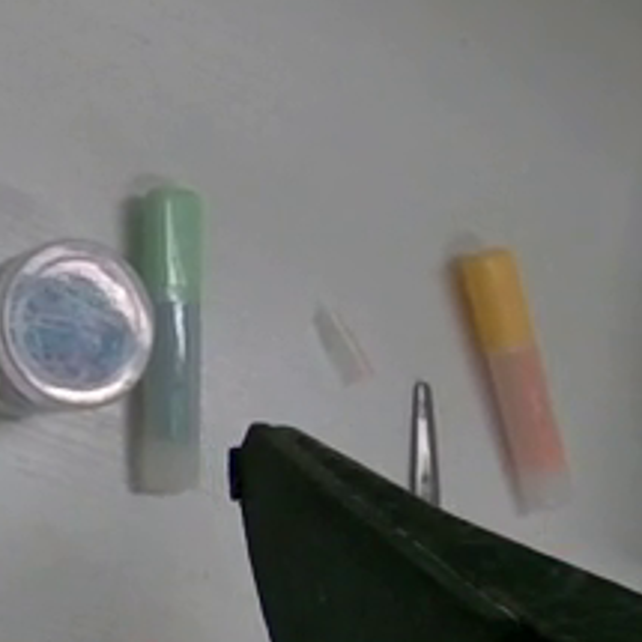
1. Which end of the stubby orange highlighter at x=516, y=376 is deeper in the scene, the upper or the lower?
The lower end.
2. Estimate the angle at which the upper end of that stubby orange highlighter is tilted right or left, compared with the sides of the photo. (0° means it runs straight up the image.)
Left by 16°.
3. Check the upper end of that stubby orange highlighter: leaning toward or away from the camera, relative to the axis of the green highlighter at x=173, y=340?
Toward the camera.
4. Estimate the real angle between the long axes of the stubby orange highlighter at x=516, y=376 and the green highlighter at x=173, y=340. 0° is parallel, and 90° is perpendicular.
19°.
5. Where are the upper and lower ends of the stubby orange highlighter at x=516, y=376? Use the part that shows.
x=480, y=249 and x=552, y=507
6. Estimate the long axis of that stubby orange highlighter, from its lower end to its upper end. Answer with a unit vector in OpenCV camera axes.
[-0.26, -0.96, -0.12]
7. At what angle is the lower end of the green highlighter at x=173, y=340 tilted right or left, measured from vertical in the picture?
0°.
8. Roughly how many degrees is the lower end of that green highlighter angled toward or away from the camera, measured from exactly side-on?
Toward the camera by 3°.
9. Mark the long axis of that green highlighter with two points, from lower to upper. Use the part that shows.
x=171, y=494 and x=174, y=186
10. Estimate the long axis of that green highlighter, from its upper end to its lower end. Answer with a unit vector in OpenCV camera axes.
[0.00, 1.00, -0.07]
